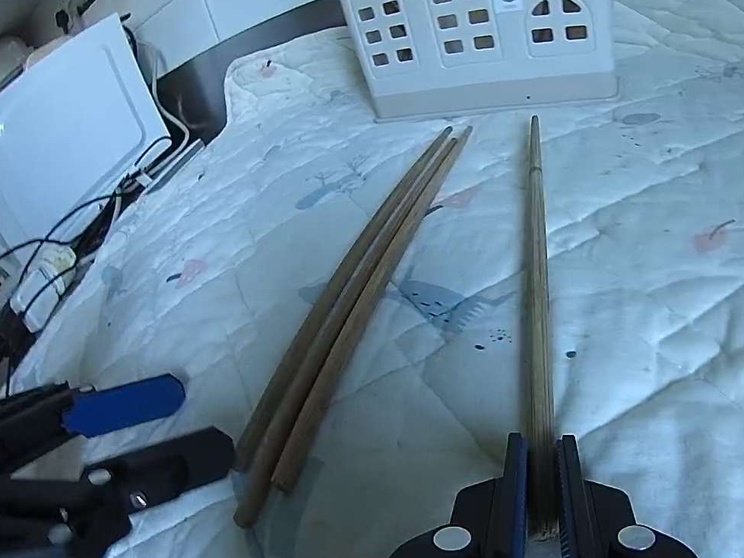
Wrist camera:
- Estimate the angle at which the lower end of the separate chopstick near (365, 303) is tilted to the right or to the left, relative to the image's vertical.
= Left by 28°.
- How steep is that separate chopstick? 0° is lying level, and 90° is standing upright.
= 0°.
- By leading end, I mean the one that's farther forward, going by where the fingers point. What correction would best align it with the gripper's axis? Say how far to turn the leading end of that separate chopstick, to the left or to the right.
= Turn it left by 12°.
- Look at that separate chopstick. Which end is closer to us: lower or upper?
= Lower.
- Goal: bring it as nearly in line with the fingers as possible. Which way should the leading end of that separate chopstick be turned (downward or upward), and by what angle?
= Turn it down by 36°.
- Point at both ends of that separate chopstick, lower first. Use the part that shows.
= (280, 489) and (470, 127)
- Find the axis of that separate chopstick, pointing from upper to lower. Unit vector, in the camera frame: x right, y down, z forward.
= [-0.39, 0.69, -0.61]
